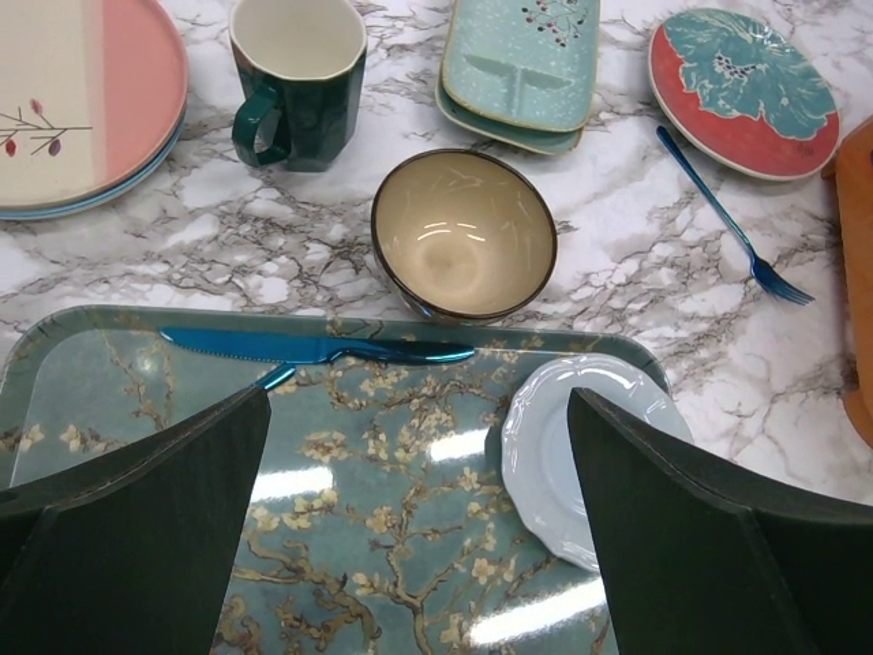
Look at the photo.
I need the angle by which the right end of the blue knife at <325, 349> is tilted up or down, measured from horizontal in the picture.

2° down.

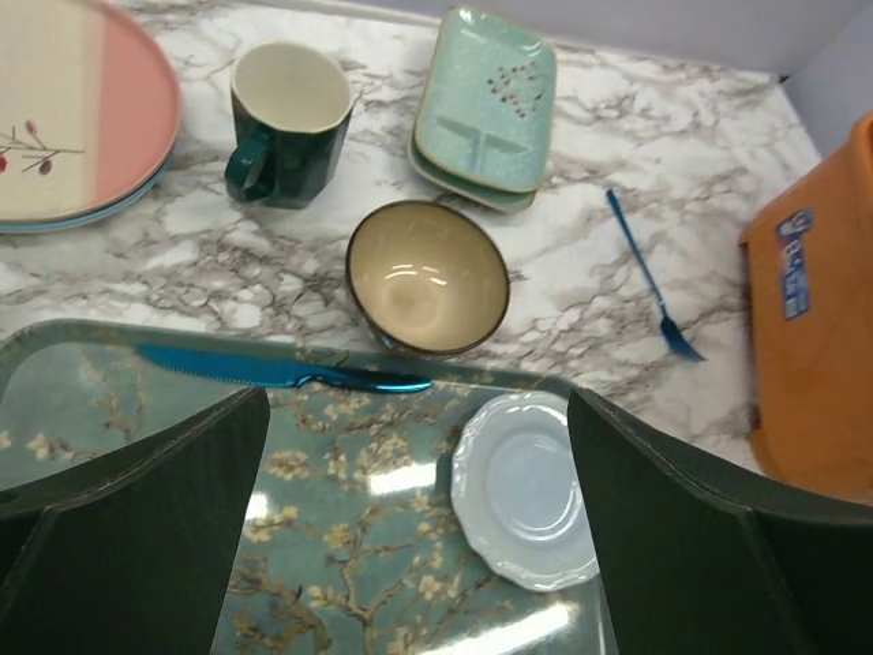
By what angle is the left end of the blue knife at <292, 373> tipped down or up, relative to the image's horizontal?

6° up.

